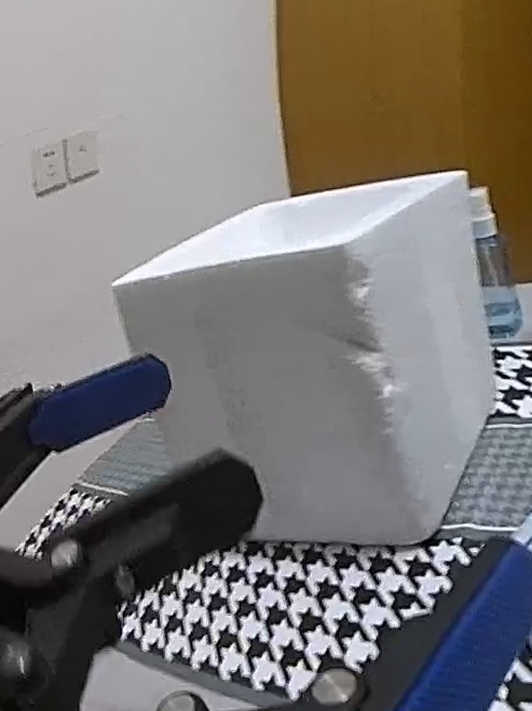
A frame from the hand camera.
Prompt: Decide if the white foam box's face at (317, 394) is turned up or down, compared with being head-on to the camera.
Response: down

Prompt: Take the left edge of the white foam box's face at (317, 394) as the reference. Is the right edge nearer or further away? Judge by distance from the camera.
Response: nearer

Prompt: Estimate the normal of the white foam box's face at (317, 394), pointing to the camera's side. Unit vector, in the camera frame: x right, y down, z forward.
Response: x=-0.52, y=0.42, z=-0.74

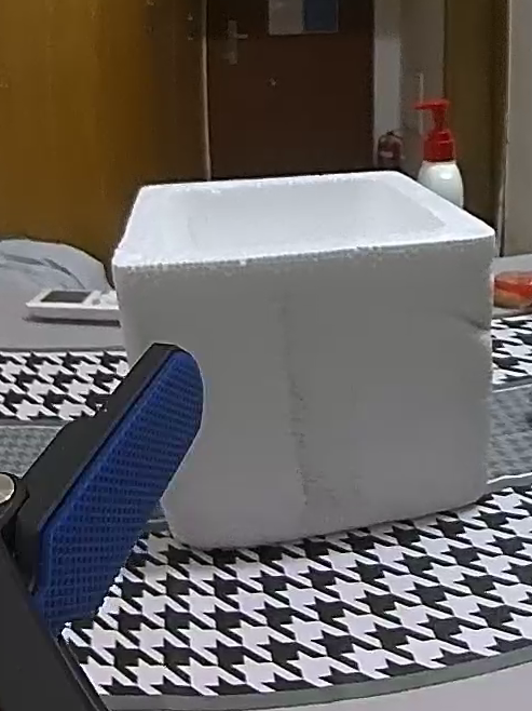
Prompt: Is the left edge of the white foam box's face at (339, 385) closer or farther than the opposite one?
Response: closer

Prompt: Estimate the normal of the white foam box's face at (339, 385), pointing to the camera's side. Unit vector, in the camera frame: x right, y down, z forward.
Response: x=0.14, y=0.43, z=-0.89

